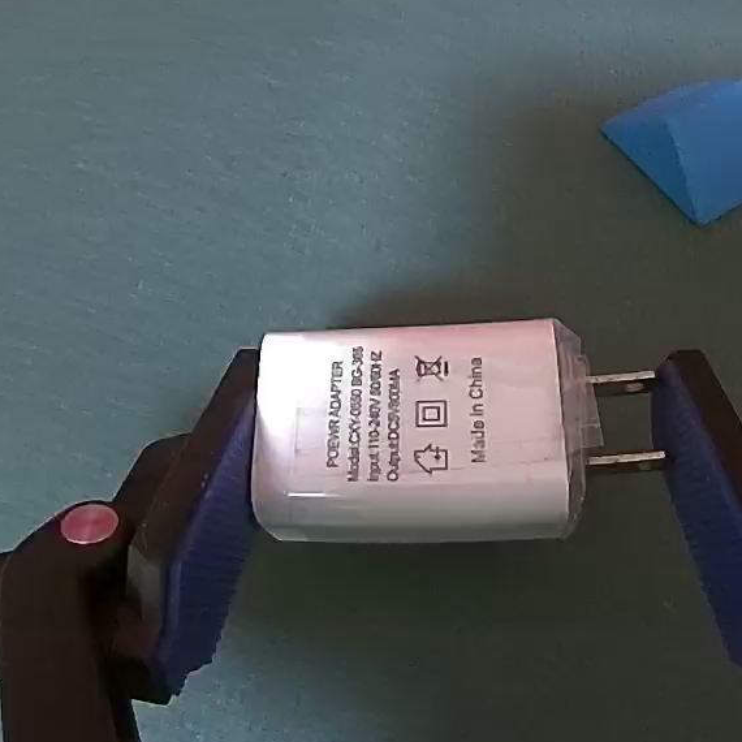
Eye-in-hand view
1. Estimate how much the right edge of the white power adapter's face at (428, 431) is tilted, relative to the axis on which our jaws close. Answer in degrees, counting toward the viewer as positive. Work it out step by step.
Normal (right, down, forward): (-0.15, -0.37, -0.92)
Line between the fingertips: (0.99, 0.02, -0.12)
Result: 3
